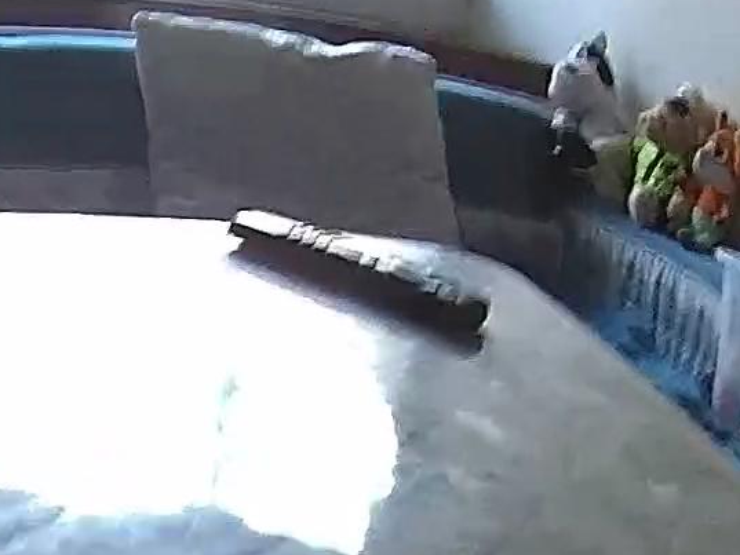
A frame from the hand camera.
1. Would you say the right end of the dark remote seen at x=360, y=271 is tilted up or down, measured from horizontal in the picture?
down
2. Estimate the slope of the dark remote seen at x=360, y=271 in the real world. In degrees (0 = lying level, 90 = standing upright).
1 degree
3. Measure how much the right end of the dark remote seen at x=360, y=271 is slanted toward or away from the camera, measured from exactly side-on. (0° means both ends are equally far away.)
31 degrees toward
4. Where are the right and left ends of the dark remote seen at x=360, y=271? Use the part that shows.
x=485, y=328 and x=231, y=221
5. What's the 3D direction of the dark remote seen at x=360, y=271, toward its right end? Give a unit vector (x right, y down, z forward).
x=0.82, y=0.29, z=-0.50
